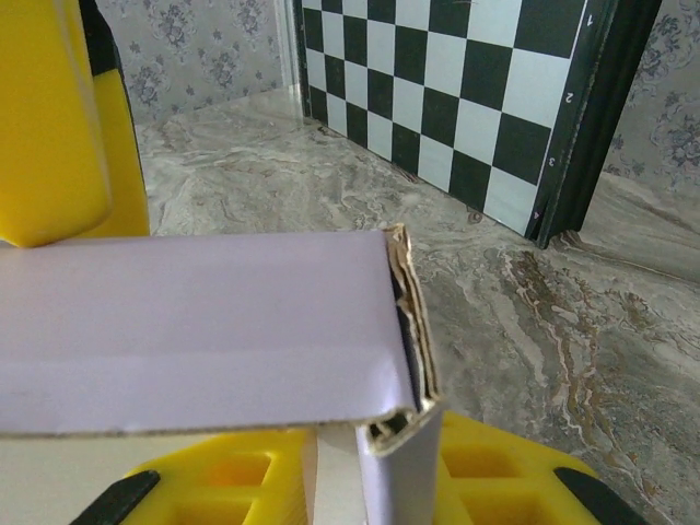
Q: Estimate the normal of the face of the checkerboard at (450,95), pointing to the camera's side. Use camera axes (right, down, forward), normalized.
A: x=-0.83, y=0.36, z=-0.42
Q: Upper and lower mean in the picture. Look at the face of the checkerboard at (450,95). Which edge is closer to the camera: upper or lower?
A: The upper edge
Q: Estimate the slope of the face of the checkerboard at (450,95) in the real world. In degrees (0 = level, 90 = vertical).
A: 89 degrees
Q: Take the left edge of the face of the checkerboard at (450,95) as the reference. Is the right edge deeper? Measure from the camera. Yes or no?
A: No
